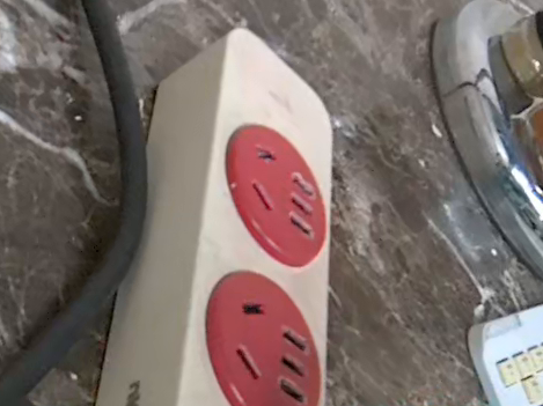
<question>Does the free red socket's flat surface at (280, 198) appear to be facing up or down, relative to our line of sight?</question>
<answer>Up</answer>
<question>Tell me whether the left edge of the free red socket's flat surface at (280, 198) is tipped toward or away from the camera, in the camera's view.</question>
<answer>Toward</answer>
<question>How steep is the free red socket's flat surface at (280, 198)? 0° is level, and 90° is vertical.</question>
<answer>0°</answer>
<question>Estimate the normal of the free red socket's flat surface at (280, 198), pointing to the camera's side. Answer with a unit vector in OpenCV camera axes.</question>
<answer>[0.76, -0.40, -0.52]</answer>
